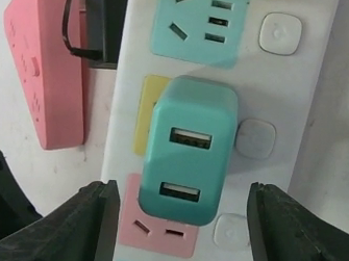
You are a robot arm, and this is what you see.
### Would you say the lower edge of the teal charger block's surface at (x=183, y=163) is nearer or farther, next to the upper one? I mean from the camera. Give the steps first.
Normal (right, down, forward): (-0.14, 0.09, -0.99)
Result: farther

